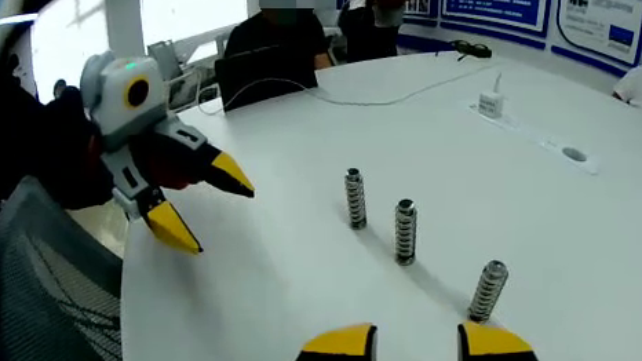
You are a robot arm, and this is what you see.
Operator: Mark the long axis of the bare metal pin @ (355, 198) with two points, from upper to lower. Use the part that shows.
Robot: (352, 168) and (359, 229)
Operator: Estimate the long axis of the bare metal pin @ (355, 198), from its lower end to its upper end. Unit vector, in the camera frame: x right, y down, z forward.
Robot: (-0.15, -0.81, -0.56)
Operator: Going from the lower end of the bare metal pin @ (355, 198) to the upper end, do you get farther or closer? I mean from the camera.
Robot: Closer
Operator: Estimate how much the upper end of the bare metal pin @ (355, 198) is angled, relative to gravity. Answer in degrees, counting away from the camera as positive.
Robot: -1
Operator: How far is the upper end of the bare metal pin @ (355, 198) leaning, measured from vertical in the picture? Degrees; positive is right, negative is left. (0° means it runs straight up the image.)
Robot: -6
